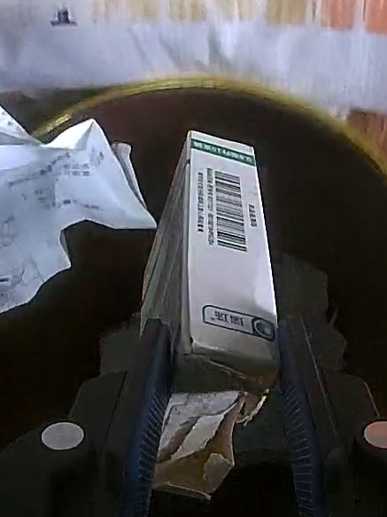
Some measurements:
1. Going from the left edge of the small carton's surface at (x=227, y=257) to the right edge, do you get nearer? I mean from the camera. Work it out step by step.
Normal (right, down, forward): x=0.29, y=-0.66, z=-0.69
Result: no
